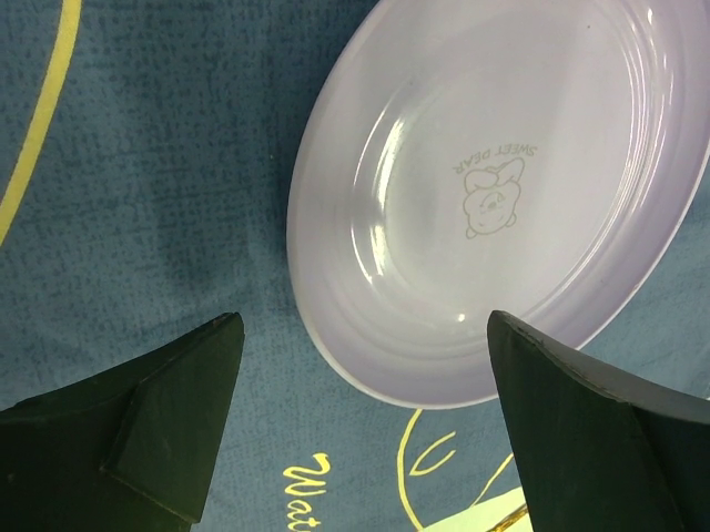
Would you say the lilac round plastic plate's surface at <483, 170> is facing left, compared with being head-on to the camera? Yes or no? No
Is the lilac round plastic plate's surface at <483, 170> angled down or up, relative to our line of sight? Down
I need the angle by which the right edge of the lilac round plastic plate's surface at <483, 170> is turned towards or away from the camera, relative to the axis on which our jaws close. 23° away
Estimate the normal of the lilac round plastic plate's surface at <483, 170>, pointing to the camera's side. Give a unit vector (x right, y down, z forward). x=0.37, y=0.46, z=-0.81
